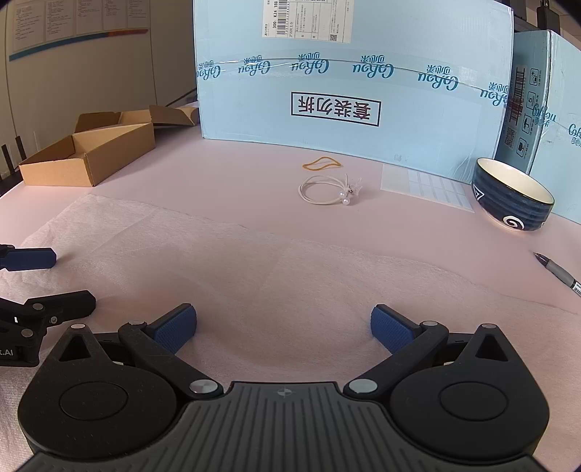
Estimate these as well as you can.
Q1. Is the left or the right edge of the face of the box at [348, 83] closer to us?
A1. the right edge

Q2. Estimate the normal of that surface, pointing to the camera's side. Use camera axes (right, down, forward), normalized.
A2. [-0.37, 0.55, -0.75]

